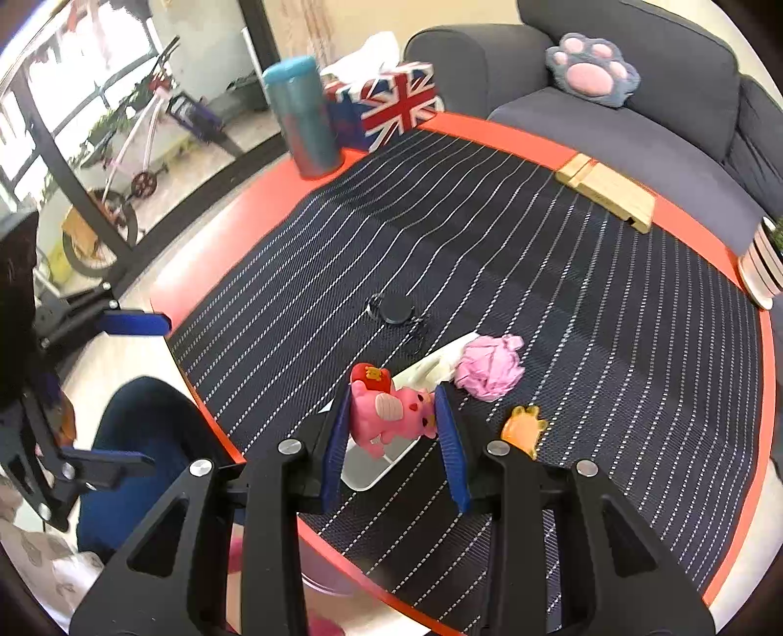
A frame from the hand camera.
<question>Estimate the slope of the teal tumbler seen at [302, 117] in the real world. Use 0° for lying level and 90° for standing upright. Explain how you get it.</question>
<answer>Ends: upper [284, 60]; lower [321, 176]
Axis, lower to upper (right, down, forward): (-0.12, -0.50, -0.86)
Up: (-0.14, -0.51, -0.85)
Result: 89°.</answer>
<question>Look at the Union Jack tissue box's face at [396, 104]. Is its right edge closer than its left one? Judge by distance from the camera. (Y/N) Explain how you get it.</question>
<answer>Normal (right, down, forward): (0.75, 0.51, -0.42)
Result: N</answer>
